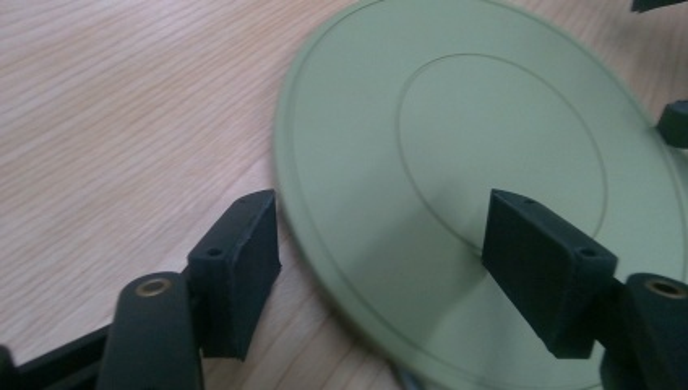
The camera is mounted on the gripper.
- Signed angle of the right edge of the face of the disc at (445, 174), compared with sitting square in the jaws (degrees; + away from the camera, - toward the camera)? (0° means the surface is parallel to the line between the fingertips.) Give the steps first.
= Normal (right, down, forward): (0.22, -0.38, -0.90)
Line between the fingertips: (1.00, 0.00, 0.00)
Result: 13
